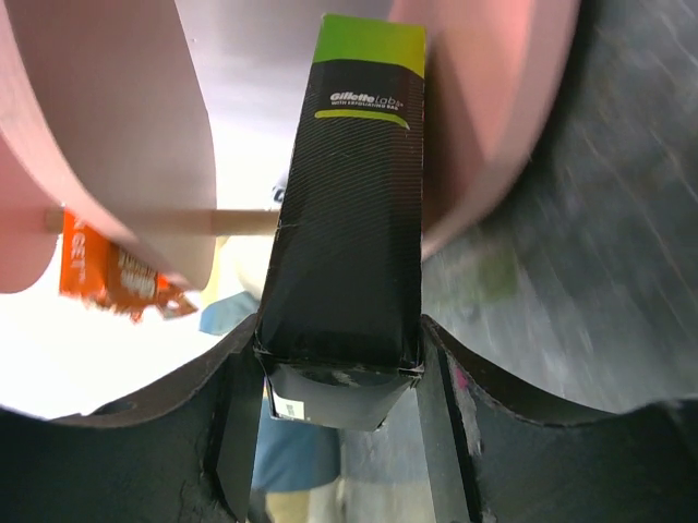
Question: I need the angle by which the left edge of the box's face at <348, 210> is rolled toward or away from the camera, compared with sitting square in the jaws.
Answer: Toward the camera by 1 degree

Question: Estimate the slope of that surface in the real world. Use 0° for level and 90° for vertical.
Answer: 83 degrees

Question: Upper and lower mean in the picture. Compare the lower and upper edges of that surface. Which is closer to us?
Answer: The lower edge

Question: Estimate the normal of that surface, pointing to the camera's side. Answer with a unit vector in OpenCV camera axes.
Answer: [0.02, -0.51, -0.86]

